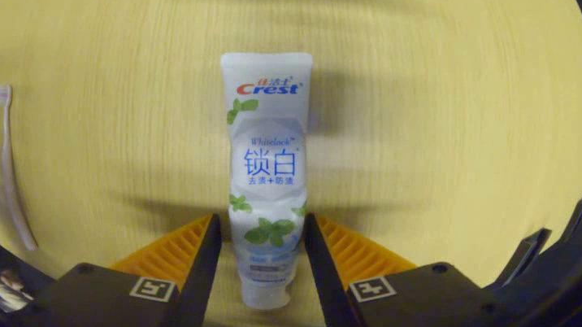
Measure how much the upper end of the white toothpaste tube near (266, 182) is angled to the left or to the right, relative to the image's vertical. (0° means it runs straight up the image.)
0 deg.

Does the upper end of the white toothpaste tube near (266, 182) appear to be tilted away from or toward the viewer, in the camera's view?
Toward.

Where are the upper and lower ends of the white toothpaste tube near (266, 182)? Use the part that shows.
(265, 51) and (266, 311)

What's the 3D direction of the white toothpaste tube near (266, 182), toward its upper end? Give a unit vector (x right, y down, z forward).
(0.01, -0.97, -0.25)

